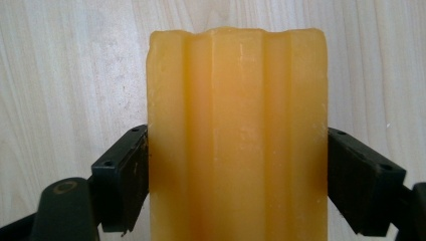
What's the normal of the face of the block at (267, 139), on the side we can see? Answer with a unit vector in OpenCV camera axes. [0.08, 0.04, -1.00]
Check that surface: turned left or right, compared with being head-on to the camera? Right.
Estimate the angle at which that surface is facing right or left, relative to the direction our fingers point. Right by 4°.
